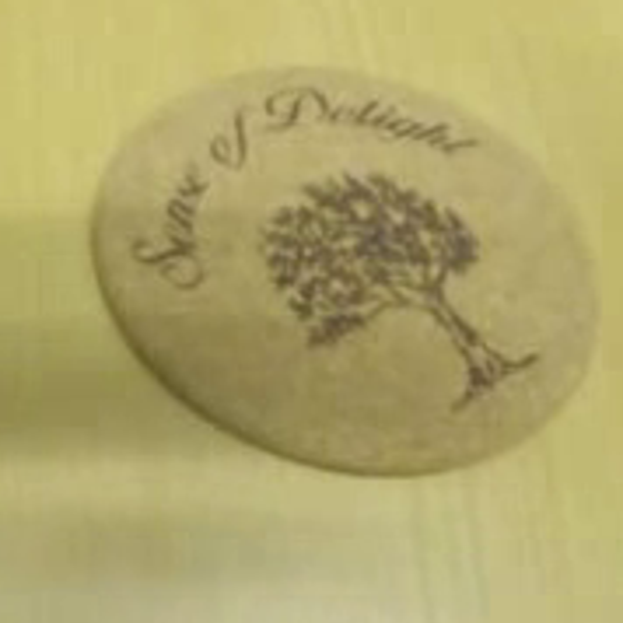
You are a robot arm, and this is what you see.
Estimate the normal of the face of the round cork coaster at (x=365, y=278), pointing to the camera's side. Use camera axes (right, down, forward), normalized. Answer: [0.22, -0.48, -0.85]
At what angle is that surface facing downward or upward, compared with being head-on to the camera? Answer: 32 degrees up
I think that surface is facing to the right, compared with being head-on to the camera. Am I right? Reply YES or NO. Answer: YES
